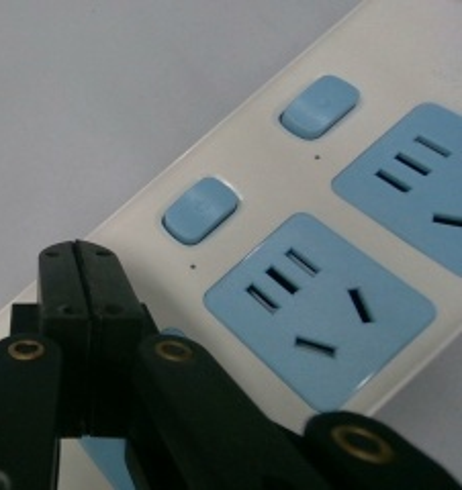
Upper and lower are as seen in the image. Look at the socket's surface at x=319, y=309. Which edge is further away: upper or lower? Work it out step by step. Normal (right, down, forward): (0.14, -0.37, -0.92)
Result: Upper
